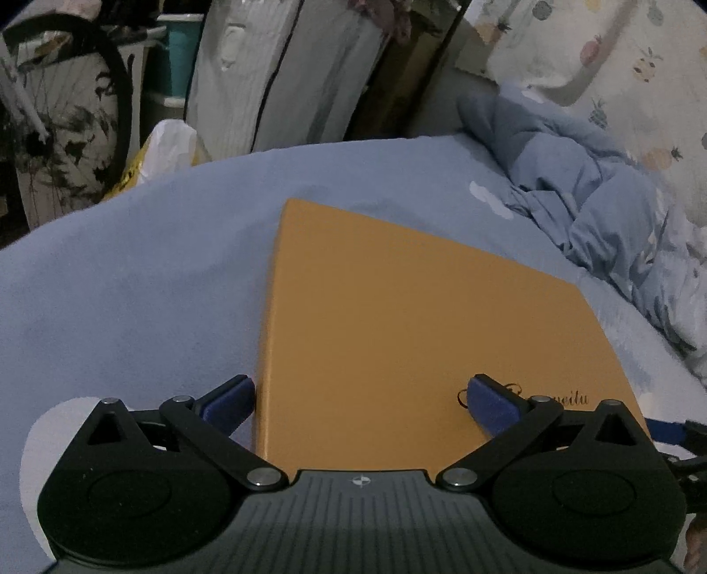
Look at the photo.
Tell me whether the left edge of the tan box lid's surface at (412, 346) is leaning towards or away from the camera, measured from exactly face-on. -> towards
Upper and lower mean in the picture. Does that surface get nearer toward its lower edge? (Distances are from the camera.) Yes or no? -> yes
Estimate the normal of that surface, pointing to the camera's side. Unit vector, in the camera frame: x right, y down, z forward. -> (0.26, -0.69, -0.68)
